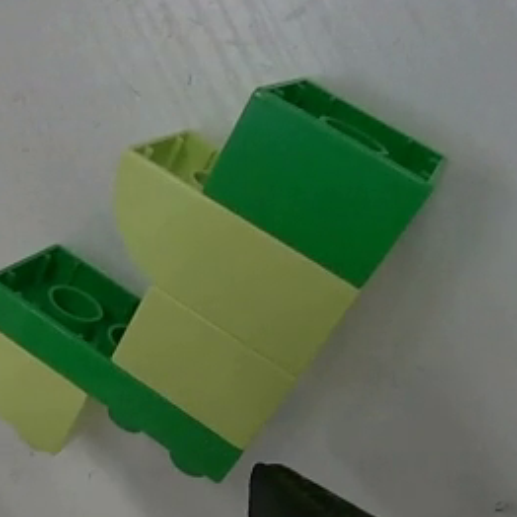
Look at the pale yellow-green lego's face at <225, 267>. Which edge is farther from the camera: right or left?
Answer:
The left edge
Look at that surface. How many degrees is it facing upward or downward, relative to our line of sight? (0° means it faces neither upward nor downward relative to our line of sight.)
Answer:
14 degrees downward
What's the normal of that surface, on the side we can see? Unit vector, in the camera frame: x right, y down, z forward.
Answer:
[-0.26, 0.23, -0.94]
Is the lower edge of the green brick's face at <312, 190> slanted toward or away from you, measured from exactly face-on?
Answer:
Away from me
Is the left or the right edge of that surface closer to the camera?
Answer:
The right edge
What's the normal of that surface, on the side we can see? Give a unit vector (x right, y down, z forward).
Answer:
[-0.24, 0.24, -0.94]
